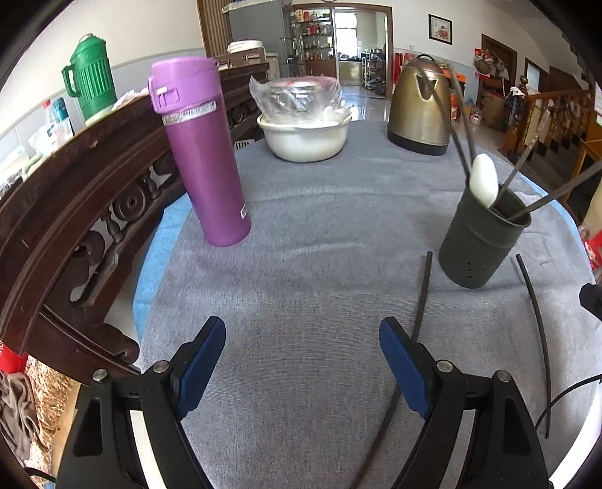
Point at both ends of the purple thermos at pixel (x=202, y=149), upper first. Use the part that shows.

(x=181, y=53) and (x=233, y=245)

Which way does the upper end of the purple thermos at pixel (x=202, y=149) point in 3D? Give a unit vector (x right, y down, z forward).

x=-0.03, y=-0.66, z=-0.75

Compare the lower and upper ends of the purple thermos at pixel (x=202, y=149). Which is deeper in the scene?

Lower

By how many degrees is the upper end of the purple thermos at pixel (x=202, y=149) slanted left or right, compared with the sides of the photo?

15 deg left

